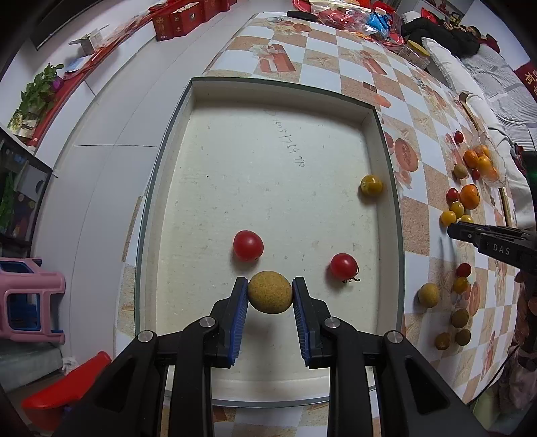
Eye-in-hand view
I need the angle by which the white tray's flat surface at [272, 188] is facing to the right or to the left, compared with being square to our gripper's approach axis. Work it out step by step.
Normal (right, down, forward): [0.11, -0.26, -0.96]
Fingers: [0.00, -0.21, 0.98]
Result: to the right by 7°

